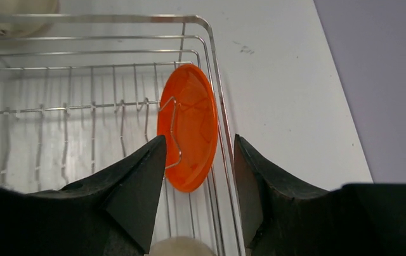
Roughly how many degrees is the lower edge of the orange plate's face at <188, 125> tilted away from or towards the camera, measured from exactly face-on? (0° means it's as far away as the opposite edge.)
1° away
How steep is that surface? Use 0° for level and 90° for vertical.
65°
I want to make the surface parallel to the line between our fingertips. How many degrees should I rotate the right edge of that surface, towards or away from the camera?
Turn it 52° away from the camera
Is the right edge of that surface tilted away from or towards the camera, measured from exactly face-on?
Towards
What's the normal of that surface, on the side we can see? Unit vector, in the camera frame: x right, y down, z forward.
(-0.81, 0.01, -0.59)
